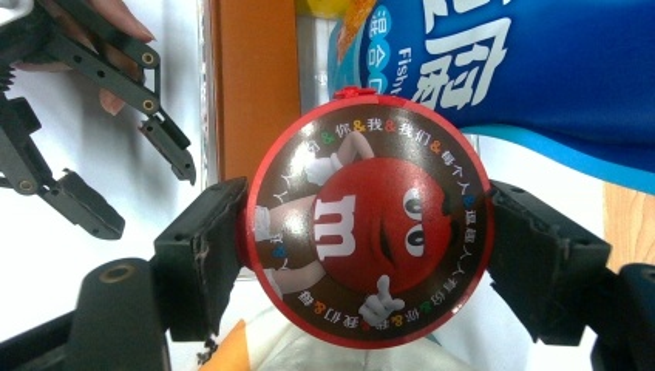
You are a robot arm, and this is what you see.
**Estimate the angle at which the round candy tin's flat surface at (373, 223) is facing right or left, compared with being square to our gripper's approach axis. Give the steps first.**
Normal (right, down, forward): [0.05, 0.07, -1.00]
Fingers: [-0.01, -0.31, 0.95]
Result: 2° right

